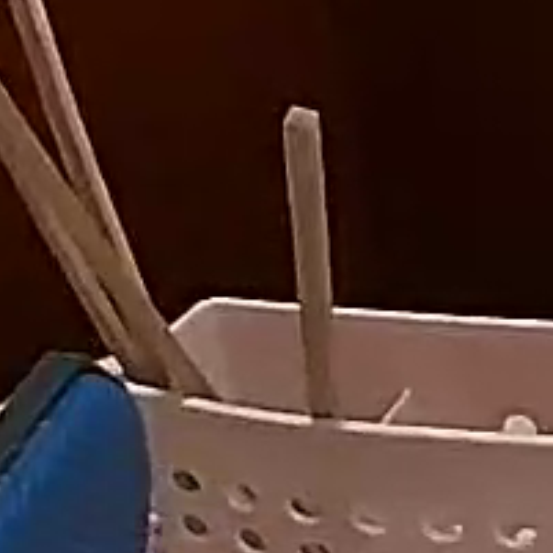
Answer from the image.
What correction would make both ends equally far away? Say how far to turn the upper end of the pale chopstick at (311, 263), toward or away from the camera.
turn it 46° away from the camera
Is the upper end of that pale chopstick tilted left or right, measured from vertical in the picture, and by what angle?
4° left
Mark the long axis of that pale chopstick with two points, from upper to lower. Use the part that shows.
(301, 106) and (324, 420)
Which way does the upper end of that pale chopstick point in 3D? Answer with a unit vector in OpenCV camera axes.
x=-0.06, y=-0.69, z=-0.72
